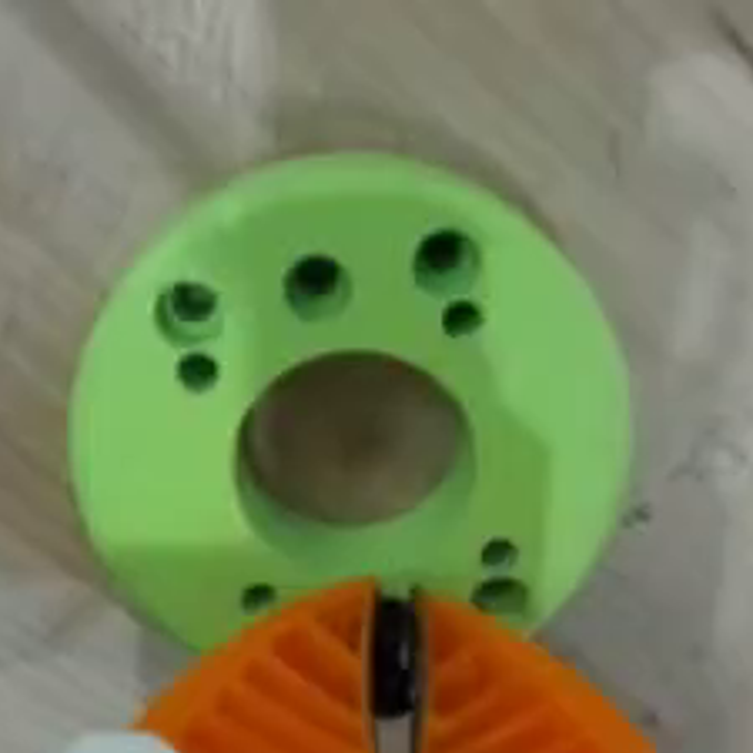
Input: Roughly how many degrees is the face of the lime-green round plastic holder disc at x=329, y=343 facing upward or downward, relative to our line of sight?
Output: Downward by 19 degrees.
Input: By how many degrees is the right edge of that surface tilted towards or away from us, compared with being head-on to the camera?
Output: Away from us by 1 degree.
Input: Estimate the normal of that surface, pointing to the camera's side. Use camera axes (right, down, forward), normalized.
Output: [0.05, 0.35, -0.94]
